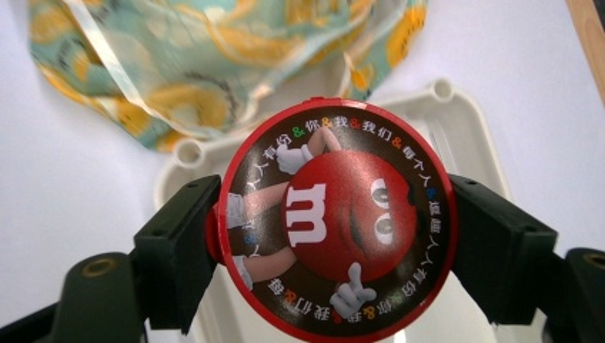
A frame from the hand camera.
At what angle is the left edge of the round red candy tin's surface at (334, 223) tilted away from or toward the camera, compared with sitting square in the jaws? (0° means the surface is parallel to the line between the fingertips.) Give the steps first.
Normal (right, down, forward): [0.05, -0.05, -1.00]
Line between the fingertips: [1.00, 0.01, 0.01]
Result: toward by 3 degrees
